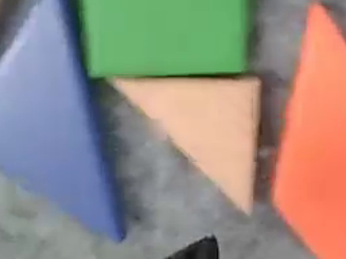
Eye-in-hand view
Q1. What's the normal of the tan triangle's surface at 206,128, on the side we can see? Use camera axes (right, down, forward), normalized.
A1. [-0.07, 0.32, -0.95]

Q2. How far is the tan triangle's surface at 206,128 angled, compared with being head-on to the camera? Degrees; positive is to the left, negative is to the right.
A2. 1

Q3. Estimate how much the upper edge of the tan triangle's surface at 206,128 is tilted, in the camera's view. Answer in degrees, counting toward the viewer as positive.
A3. 18

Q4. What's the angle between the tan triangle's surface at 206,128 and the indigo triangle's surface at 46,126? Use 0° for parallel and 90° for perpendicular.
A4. 1 degree

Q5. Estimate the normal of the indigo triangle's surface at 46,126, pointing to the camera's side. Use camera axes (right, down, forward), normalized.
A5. [-0.09, 0.33, -0.94]

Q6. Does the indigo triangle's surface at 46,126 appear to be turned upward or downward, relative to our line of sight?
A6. Down

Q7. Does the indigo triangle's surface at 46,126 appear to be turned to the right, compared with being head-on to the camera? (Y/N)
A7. N

